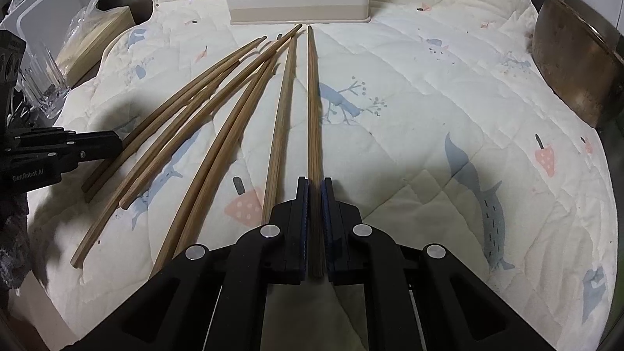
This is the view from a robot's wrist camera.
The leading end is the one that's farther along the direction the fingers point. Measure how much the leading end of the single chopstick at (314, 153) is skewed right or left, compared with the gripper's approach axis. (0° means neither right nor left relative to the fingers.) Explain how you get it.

Ends: upper (312, 26); lower (316, 278)
Axis, lower to upper (right, down, forward): (-0.01, -0.86, 0.50)
Fingers: (-0.01, -0.45, 0.89)
Result: 0 degrees.

